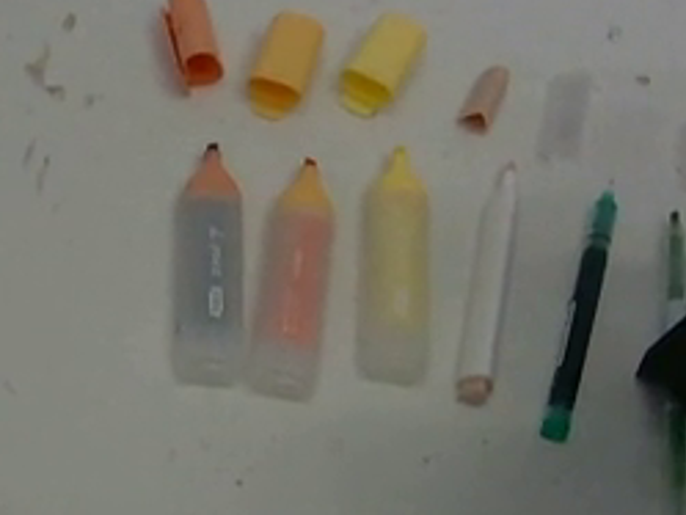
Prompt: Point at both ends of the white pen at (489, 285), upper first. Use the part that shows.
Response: (508, 163) and (470, 403)

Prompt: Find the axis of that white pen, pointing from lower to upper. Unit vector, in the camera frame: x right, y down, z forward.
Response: [0.17, -0.80, 0.58]

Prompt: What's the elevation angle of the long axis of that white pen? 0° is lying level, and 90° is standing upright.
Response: 2 degrees.

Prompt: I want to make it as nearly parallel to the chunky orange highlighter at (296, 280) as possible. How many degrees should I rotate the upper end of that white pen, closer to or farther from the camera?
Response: Turn it 7 degrees closer to the camera.

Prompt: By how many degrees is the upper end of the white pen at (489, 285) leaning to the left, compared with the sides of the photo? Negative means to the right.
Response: -9

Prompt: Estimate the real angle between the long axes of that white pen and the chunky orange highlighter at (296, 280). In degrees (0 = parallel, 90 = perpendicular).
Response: 9 degrees.

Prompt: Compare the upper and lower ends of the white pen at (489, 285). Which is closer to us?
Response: Lower.

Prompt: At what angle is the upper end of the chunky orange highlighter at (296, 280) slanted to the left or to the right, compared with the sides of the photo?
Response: 6 degrees right.

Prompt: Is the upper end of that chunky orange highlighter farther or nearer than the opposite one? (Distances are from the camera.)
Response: Farther.

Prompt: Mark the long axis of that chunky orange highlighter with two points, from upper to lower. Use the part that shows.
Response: (309, 160) and (283, 397)

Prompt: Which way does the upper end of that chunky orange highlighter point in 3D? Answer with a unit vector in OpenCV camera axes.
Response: [0.07, -0.87, 0.49]

